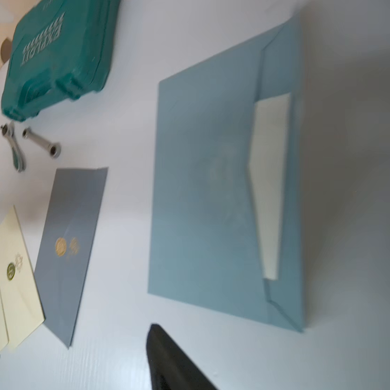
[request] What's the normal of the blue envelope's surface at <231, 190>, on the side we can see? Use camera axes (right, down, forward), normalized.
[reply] [-0.32, -0.22, -0.92]
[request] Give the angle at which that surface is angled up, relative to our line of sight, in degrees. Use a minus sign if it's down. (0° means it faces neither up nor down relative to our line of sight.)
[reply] 14
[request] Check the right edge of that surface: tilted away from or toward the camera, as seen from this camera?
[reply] Toward
